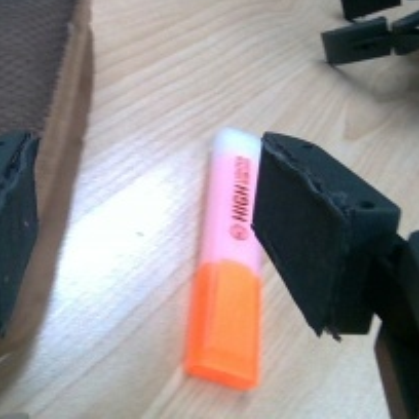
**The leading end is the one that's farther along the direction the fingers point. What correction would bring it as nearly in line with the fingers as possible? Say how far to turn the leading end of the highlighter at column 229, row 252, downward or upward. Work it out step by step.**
Ends: upper column 235, row 128; lower column 222, row 386
Axis, lower to upper (right, down, forward): (0.08, -0.79, 0.60)
Fingers: (-0.19, -0.38, 0.91)
Result: turn it down by 32°

